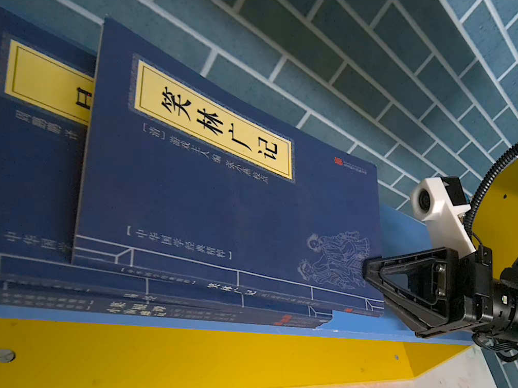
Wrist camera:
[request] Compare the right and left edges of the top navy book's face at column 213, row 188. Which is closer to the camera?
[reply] The left edge.
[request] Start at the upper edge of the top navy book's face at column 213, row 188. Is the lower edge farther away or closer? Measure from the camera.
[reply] Closer.
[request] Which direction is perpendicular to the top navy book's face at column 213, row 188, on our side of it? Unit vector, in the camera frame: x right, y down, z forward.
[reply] (0.43, -0.48, -0.77)
